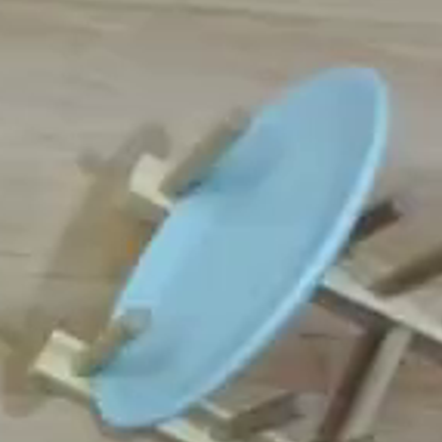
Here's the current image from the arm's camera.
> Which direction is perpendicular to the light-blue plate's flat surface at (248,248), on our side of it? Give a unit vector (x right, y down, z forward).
[-0.79, -0.51, -0.33]
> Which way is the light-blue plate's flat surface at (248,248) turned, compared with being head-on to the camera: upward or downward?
upward
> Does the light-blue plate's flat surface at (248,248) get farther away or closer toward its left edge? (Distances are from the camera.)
farther away
